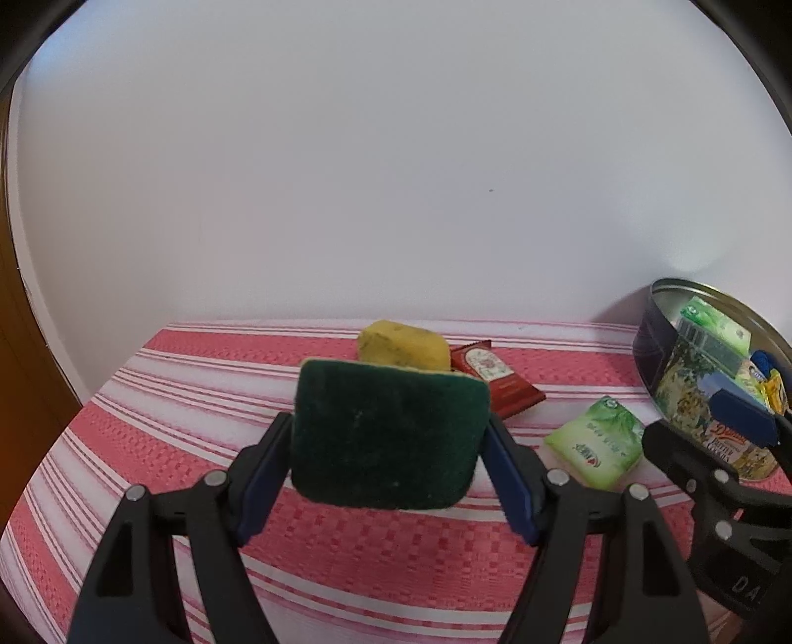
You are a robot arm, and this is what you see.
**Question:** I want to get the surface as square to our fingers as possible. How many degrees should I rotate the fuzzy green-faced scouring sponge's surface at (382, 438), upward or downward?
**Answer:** turn it 18 degrees downward

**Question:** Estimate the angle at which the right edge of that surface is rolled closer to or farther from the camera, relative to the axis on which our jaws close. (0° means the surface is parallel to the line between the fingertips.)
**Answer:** 4 degrees farther from the camera

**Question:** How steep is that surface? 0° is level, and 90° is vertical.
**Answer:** 56 degrees

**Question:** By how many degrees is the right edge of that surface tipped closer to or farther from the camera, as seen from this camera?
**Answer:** 4 degrees farther from the camera

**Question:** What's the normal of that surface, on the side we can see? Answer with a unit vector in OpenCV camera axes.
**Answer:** [0.11, -0.09, -0.99]

